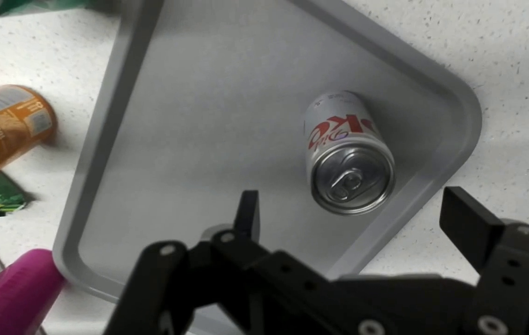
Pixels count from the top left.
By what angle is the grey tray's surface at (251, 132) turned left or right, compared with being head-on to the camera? 9 degrees left
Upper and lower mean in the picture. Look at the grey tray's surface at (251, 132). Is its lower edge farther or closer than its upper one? Farther
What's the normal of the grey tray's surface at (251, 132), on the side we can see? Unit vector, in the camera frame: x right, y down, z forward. (-0.10, 0.48, -0.87)
